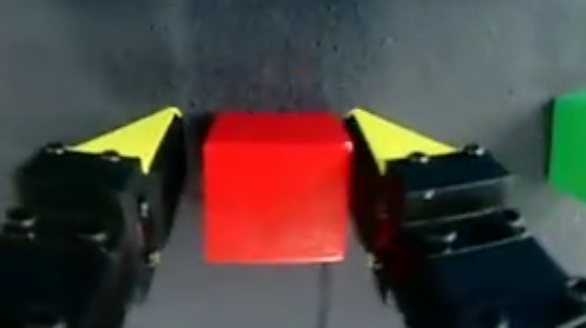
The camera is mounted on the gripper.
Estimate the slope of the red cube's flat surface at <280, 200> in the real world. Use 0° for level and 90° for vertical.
1°
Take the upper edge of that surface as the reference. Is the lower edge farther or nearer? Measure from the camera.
farther
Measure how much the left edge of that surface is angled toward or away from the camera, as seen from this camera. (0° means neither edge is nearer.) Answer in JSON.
{"direction": "toward", "degrees": 4}
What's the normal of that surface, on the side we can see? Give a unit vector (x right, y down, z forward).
x=0.10, y=0.31, z=-0.95
